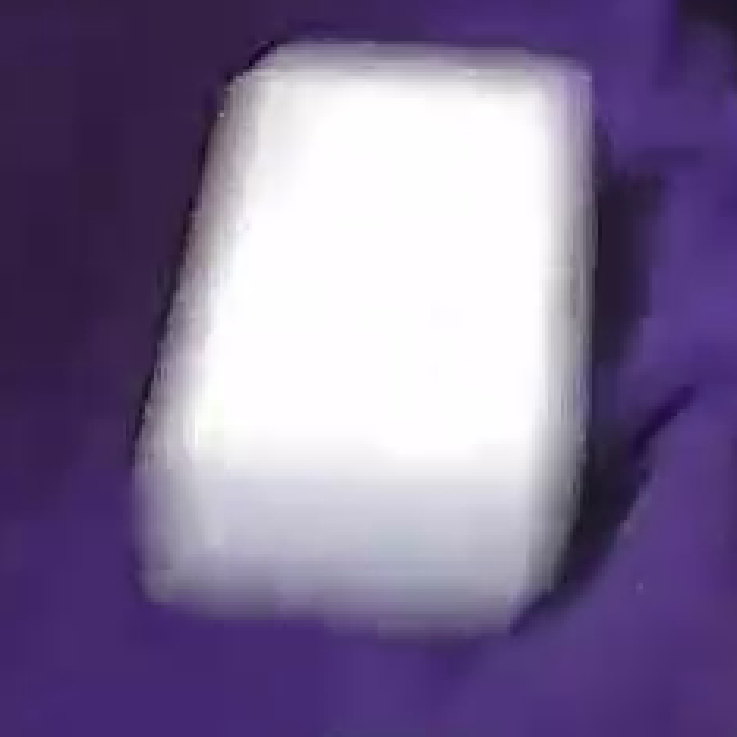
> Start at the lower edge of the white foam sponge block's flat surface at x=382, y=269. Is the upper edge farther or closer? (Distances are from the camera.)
Farther
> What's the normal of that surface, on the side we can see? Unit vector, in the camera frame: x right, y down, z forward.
[0.01, -0.66, -0.75]
